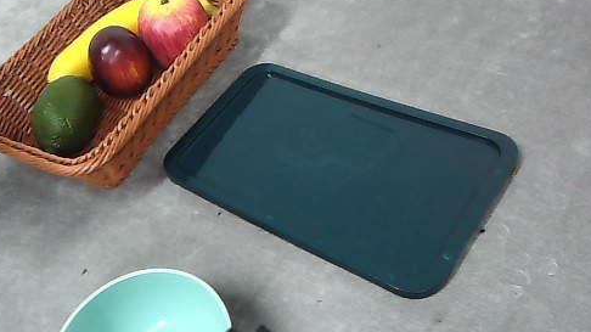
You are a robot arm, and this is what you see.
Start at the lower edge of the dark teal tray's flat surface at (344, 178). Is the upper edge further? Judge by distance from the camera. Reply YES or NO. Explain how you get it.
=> Normal (right, down, forward): [-0.15, -0.65, -0.75]
Result: YES
